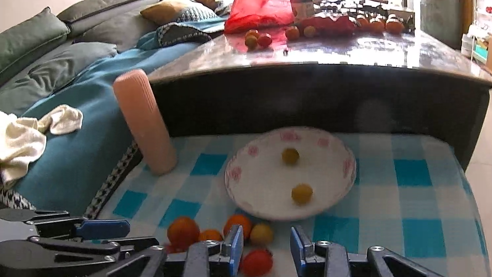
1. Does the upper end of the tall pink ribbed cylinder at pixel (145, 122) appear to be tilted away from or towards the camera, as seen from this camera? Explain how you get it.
Ends: upper (127, 72); lower (166, 172)
Axis, lower to upper (right, down, forward): x=-0.15, y=-0.83, z=-0.53
Result: towards
